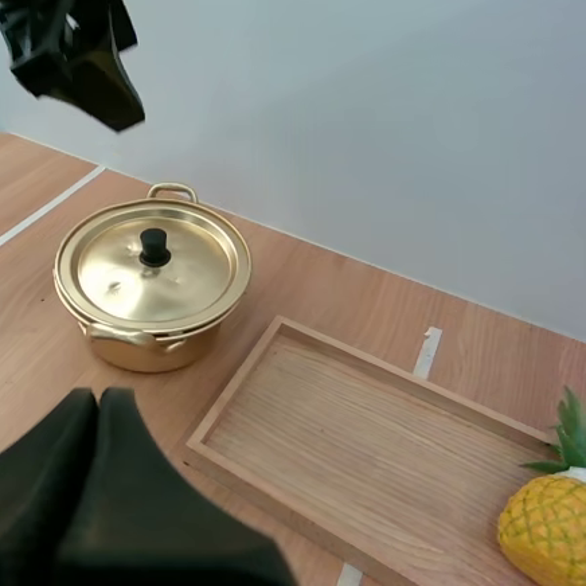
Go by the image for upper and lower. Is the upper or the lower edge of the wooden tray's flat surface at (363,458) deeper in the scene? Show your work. Normal (right, down, forward): (0.17, -0.72, -0.68)
Result: Upper
